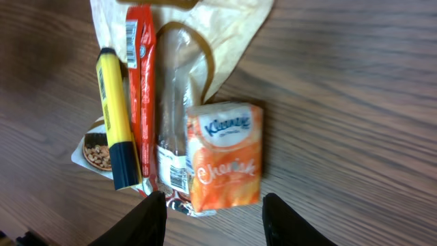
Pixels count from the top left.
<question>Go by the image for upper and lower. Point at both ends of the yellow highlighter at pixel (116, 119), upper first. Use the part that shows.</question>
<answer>(105, 48) and (128, 187)</answer>
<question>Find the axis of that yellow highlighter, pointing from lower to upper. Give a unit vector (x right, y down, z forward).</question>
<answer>x=-0.24, y=-0.96, z=0.17</answer>
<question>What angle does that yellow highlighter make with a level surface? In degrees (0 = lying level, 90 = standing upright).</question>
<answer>16 degrees</answer>
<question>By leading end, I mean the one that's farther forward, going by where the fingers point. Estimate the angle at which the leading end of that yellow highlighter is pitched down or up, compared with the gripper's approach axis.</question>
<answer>55 degrees up</answer>
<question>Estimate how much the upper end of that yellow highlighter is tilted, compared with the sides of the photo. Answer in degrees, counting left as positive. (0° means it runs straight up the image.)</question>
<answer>9</answer>
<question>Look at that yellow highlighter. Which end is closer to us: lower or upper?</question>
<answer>the lower end</answer>
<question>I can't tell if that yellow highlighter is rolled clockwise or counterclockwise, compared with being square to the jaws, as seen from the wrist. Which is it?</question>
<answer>counterclockwise</answer>
